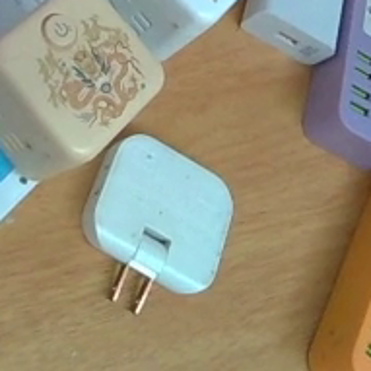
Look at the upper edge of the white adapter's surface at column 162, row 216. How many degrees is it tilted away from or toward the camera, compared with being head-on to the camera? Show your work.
Normal (right, down, forward): [0.46, -0.17, -0.87]
Result: 9 degrees away

